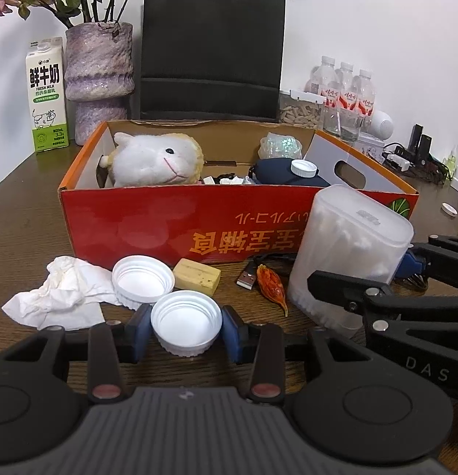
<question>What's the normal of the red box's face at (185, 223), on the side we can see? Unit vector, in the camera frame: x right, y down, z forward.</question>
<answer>[0.25, 0.61, -0.75]</answer>
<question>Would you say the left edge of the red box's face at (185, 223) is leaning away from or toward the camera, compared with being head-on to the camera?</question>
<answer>toward</answer>
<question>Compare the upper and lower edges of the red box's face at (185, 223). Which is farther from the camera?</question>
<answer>lower</answer>
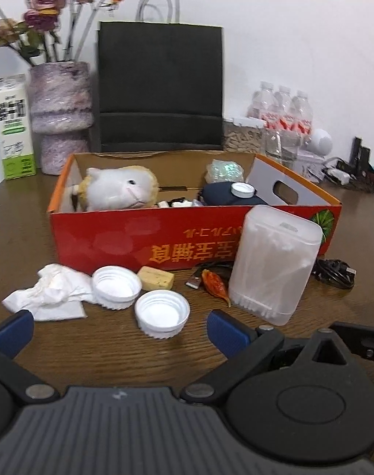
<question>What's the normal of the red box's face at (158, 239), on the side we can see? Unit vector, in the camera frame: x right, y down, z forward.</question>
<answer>[0.27, 0.54, -0.80]</answer>
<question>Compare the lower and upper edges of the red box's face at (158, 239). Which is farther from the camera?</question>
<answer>lower</answer>
